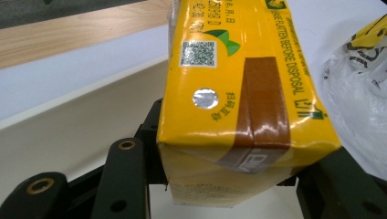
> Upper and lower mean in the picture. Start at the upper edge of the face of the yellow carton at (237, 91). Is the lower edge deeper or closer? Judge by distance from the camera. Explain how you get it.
Normal (right, down, forward): [0.05, -0.46, -0.89]
Result: Closer.
